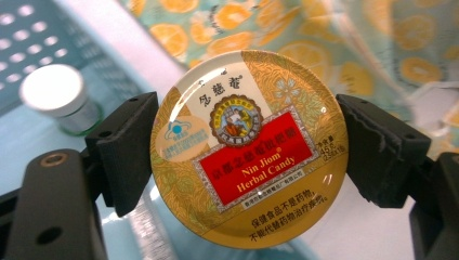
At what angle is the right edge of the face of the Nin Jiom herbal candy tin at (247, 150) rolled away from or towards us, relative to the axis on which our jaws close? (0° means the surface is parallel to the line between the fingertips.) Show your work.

Normal (right, down, forward): x=0.06, y=-0.01, z=-1.00
Line between the fingertips: x=1.00, y=0.00, z=0.00
Result: Away from us by 3°

